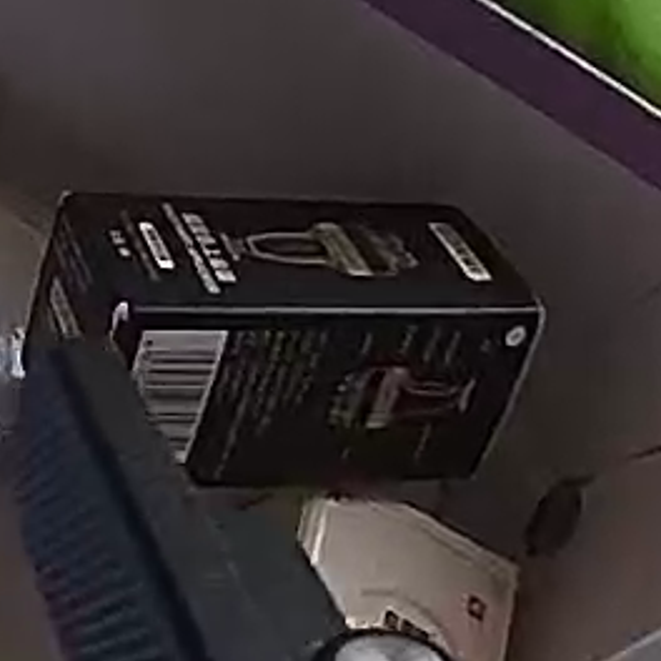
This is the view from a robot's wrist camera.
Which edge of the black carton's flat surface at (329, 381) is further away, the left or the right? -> right
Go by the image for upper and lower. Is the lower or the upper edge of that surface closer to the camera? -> upper
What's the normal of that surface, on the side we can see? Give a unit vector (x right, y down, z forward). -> (0.39, 0.53, -0.75)
